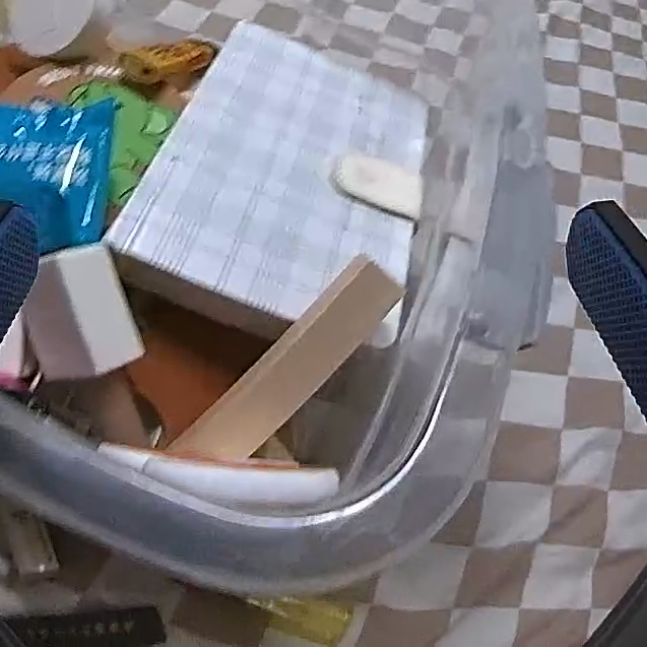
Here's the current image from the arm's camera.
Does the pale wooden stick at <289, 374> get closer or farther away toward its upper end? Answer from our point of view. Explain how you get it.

Ends: upper <384, 271>; lower <188, 470>
Axis, lower to upper (right, down, forward): x=0.66, y=-0.74, z=-0.10
Result: Closer.

